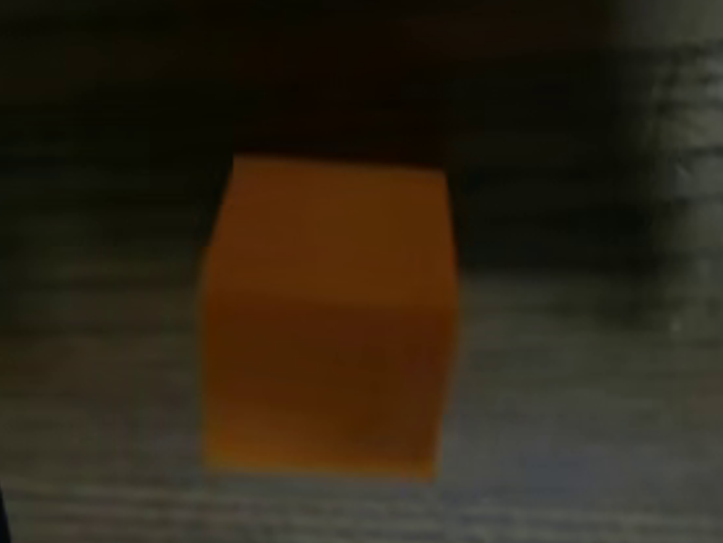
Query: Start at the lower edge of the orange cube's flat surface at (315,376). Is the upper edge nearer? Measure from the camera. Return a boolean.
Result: true
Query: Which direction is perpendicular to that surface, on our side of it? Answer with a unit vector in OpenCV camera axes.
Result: x=-0.04, y=0.53, z=-0.85
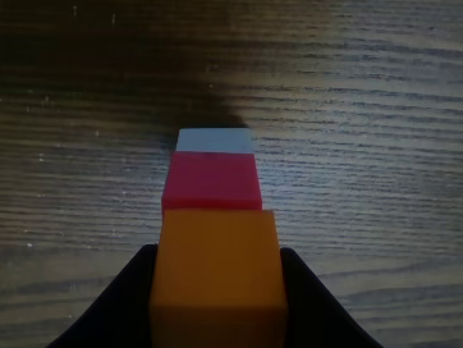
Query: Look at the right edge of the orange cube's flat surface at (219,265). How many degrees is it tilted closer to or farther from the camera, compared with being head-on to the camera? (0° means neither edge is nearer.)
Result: 2° farther
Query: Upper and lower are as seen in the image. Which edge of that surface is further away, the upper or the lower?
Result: upper
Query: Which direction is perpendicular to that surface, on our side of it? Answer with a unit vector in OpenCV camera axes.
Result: x=0.04, y=-0.70, z=-0.71
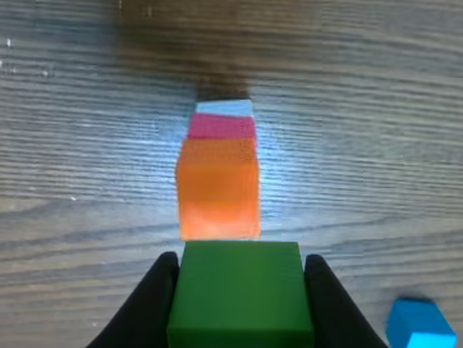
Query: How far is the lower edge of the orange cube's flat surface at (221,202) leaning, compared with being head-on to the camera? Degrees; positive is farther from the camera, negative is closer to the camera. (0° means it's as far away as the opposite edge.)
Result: 23
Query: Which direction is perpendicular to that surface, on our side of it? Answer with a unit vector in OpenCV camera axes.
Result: x=-0.03, y=0.33, z=-0.94
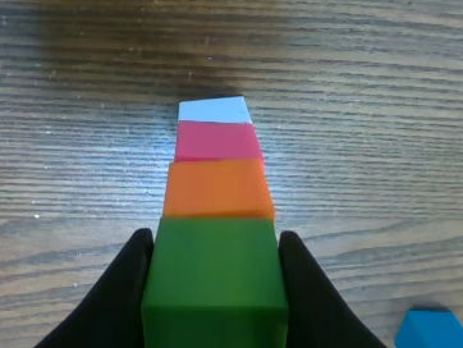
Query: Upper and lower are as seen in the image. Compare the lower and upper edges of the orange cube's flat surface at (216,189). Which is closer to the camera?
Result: lower
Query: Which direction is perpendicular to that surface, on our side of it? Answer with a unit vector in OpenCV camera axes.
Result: x=0.01, y=-0.81, z=-0.59
